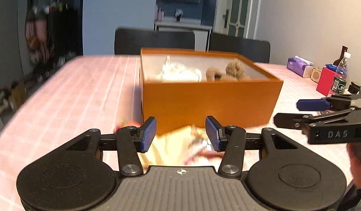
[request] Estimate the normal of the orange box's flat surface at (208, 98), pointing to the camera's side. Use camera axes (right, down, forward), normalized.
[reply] [0.22, 0.51, -0.83]
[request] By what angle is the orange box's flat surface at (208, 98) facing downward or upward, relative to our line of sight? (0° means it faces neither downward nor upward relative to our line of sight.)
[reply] 31° down
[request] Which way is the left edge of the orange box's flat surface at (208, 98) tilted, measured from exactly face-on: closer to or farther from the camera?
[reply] Closer
